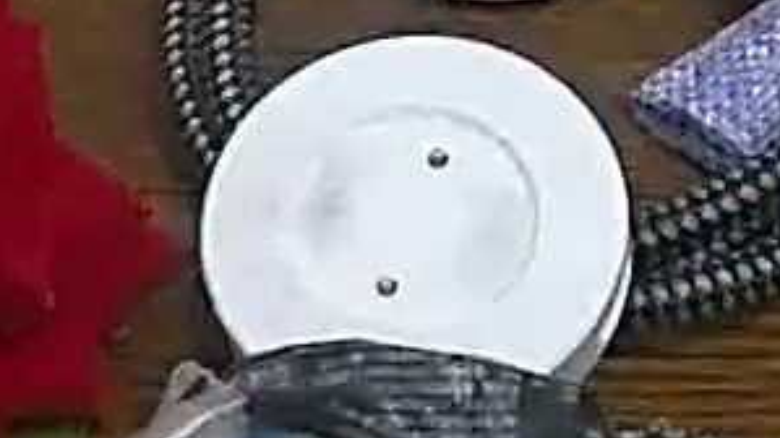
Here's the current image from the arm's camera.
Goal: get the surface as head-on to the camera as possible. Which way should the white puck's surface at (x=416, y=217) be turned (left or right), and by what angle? turn it right by 5 degrees
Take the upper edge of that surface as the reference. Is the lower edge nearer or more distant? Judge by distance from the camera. nearer
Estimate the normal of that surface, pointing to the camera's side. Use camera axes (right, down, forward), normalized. [-0.09, -0.51, -0.86]
